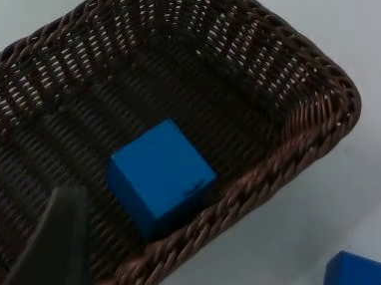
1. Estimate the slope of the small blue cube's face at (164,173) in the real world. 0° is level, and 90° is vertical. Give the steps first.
Normal (right, down, forward): [0.18, -0.43, -0.88]
Up: [0.13, -0.46, -0.88]
Result: 3°
